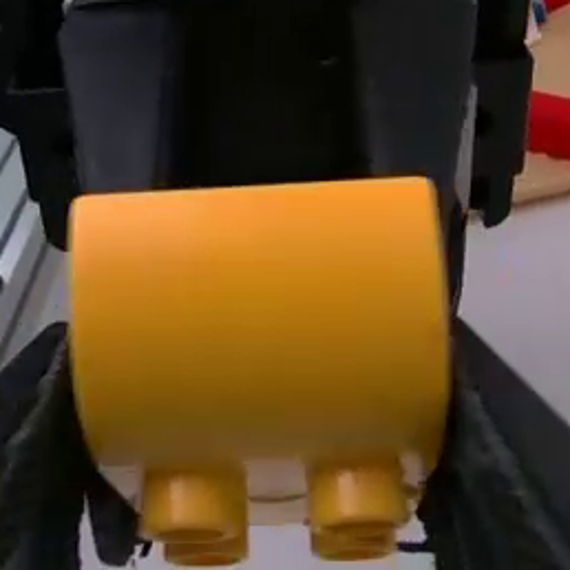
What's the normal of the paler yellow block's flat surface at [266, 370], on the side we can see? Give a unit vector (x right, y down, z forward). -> (0.06, 0.50, -0.86)
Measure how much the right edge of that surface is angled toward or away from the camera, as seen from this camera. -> Away by 2°
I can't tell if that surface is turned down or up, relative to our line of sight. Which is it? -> Down
